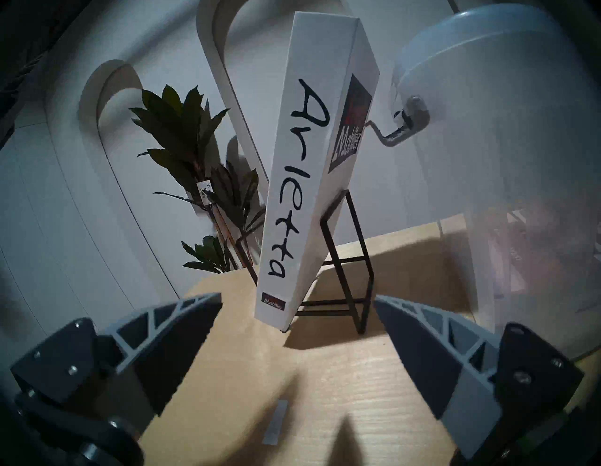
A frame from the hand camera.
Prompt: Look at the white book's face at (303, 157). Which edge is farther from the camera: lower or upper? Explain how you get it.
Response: Normal (right, down, forward): (-0.33, 0.44, -0.84)
Result: lower

